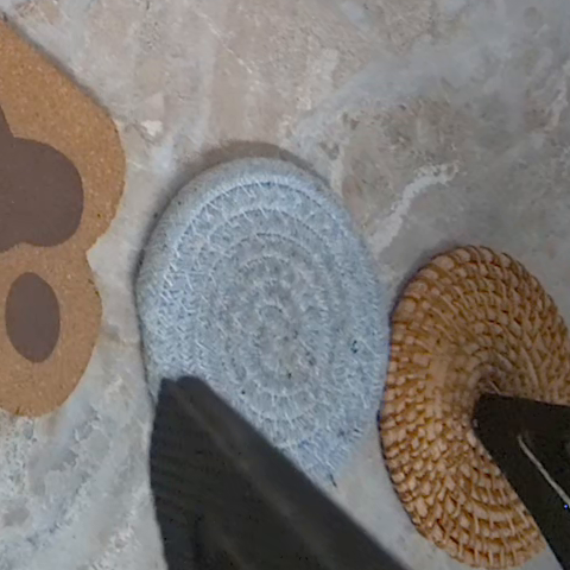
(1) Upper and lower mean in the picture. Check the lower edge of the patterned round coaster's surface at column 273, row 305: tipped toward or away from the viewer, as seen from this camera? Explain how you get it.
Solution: Normal (right, down, forward): x=0.71, y=0.14, z=-0.69
Result: Away.
